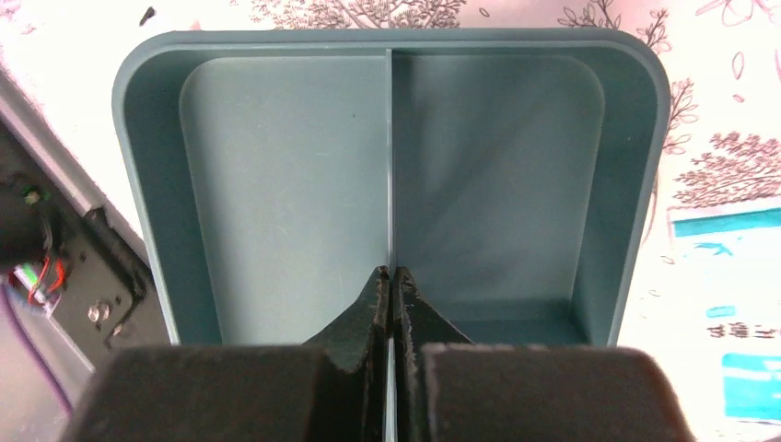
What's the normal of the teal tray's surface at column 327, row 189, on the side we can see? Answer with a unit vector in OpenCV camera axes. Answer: [0.00, 0.35, -0.94]
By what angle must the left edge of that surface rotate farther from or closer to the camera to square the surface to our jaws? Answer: Turn it 1 degree farther from the camera
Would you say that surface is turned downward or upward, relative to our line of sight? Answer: Downward
